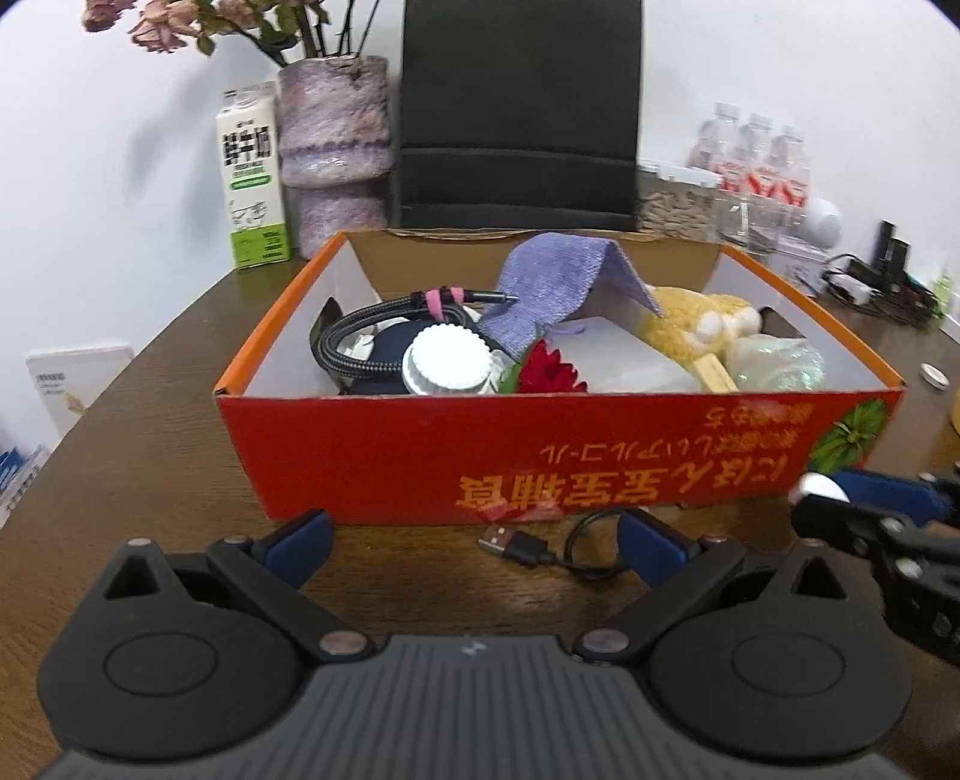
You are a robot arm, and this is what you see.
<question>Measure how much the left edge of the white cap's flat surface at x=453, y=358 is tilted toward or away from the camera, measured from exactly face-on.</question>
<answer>17° toward the camera</answer>
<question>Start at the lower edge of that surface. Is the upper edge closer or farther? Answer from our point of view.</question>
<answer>farther</answer>
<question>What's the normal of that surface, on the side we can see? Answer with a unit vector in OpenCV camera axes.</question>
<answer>(0.28, -0.52, -0.80)</answer>
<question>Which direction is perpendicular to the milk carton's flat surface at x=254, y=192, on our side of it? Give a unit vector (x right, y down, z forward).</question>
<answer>(0.26, 0.53, -0.81)</answer>
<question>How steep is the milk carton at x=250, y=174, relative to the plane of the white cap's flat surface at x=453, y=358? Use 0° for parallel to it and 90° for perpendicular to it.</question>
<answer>61°</answer>
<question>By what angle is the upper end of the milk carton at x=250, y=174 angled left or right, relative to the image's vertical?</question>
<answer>7° left</answer>
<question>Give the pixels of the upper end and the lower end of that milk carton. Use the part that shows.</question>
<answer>x=243, y=86 and x=264, y=264</answer>
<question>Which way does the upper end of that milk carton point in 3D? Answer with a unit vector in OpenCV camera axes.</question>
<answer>(-0.01, -0.84, -0.54)</answer>
